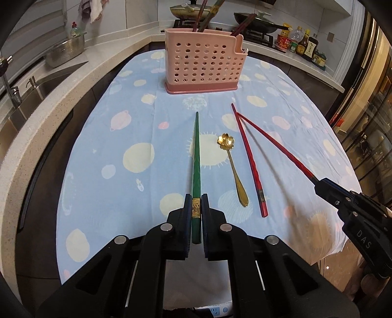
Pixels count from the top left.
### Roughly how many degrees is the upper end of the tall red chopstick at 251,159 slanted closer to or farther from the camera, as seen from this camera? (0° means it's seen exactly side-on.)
farther by 36 degrees

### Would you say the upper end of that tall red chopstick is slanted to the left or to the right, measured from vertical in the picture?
left

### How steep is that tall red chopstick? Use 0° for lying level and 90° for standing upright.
1 degree

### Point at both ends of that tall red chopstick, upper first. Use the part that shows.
231,103 and 265,217

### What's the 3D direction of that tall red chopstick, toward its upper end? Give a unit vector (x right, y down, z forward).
x=-0.05, y=-0.82, z=0.56

